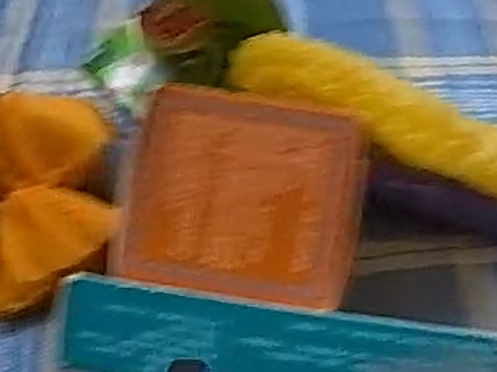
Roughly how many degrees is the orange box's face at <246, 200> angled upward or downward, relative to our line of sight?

12 deg upward

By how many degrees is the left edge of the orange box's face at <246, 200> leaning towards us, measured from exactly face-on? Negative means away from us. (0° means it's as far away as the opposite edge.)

-6

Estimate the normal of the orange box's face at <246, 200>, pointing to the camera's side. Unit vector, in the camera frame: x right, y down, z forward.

(-0.10, -0.22, -0.97)

